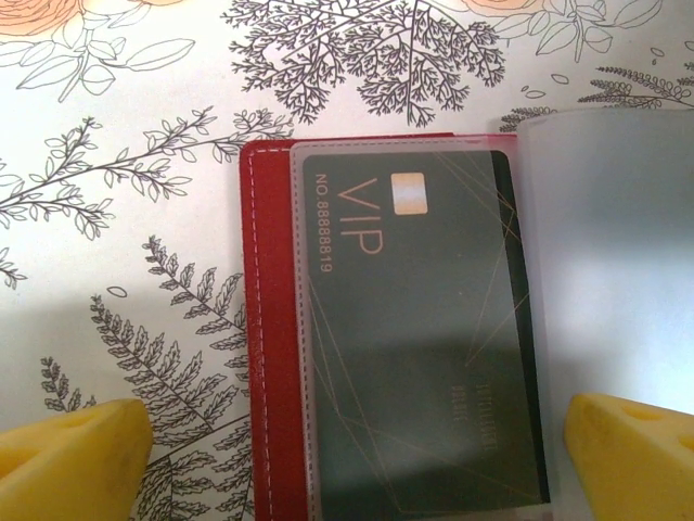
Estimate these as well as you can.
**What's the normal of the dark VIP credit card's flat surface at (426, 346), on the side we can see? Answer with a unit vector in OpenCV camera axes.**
[0.05, -0.23, -0.97]

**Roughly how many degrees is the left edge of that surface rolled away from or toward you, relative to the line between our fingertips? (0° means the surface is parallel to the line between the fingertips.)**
Toward by 4 degrees

